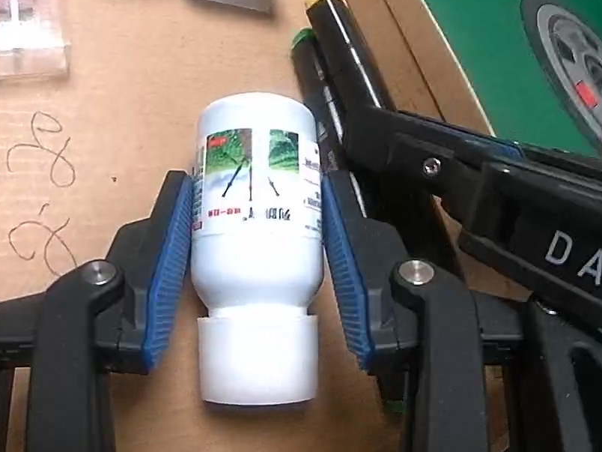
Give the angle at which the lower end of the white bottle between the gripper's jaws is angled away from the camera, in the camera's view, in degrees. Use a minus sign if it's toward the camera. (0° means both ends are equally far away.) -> -7
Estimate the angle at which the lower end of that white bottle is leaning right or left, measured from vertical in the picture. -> 1 degree left
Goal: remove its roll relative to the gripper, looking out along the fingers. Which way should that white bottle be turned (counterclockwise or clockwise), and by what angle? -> turn it 2 degrees counterclockwise
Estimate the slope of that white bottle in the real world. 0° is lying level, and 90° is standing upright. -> 10 degrees
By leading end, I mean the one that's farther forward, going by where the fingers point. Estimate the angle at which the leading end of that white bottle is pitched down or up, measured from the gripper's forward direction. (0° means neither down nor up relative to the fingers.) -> 46 degrees up
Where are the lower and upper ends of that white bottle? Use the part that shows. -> (255, 405) and (261, 93)
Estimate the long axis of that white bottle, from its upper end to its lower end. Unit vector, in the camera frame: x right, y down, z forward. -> x=0.01, y=0.99, z=-0.15
